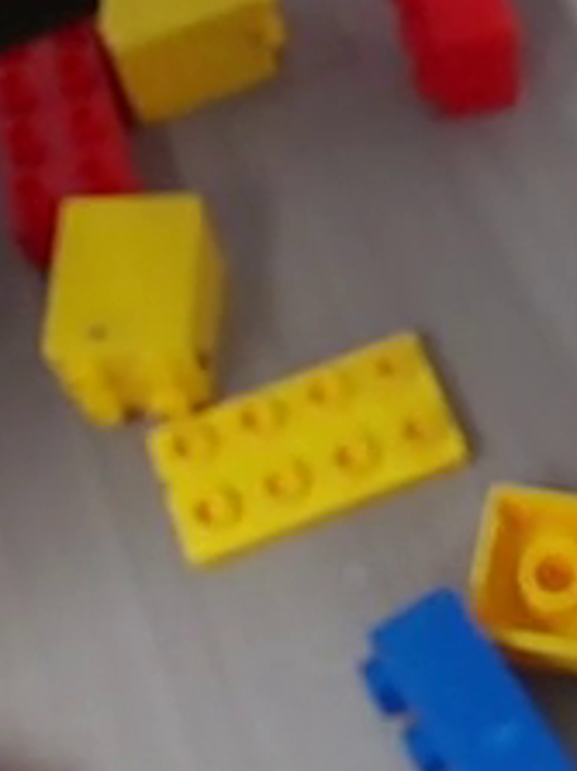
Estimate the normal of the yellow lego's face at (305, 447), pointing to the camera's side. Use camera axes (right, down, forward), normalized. [-0.13, -0.36, -0.92]
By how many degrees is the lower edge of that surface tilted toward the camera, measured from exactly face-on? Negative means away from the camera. 19
